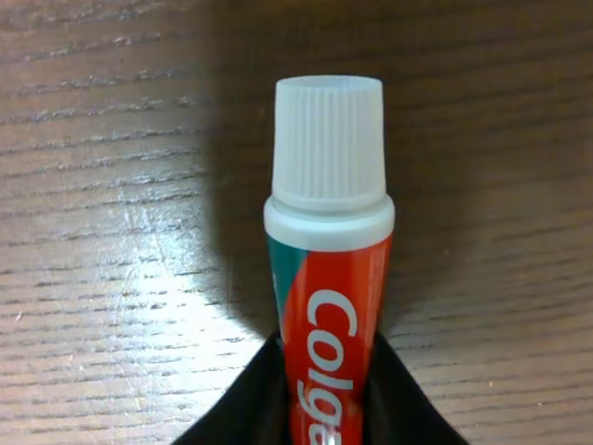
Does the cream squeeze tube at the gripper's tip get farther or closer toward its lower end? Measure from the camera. Farther.
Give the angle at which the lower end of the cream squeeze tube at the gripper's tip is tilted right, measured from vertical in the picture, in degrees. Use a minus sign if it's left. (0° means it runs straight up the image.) -1
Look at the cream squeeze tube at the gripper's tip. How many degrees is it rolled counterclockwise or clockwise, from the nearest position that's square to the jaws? 1 degree clockwise.
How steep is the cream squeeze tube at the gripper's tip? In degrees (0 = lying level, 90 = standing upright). 10 degrees.
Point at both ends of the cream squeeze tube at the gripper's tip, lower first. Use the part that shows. (322, 444) and (330, 75)
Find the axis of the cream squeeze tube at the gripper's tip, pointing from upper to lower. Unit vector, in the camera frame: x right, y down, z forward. x=-0.01, y=0.97, z=0.23
